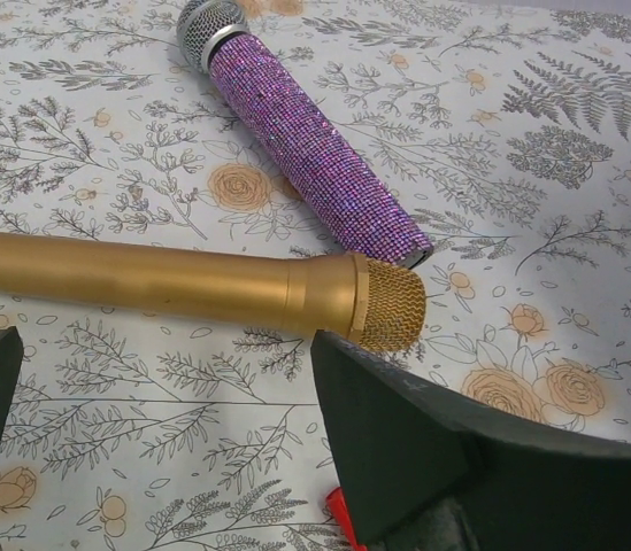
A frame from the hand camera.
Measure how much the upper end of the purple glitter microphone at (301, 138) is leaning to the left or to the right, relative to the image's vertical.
left by 40°
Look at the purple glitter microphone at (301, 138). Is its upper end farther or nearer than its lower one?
farther
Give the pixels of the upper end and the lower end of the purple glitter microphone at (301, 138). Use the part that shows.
(188, 2) and (409, 270)
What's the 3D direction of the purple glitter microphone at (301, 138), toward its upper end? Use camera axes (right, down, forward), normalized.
(-0.54, -0.79, 0.29)
